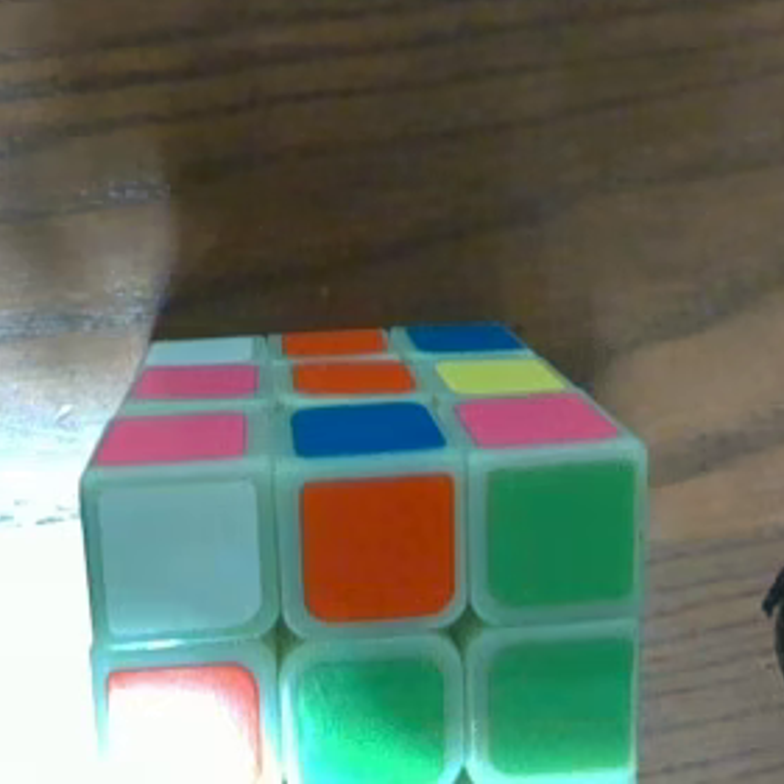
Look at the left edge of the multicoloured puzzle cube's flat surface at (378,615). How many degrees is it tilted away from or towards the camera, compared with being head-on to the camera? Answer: 6 degrees towards
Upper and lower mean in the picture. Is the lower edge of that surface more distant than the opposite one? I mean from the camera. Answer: Yes
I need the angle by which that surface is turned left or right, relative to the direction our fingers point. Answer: 4 degrees right
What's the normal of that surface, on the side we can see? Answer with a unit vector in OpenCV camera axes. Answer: x=0.11, y=0.25, z=-0.96
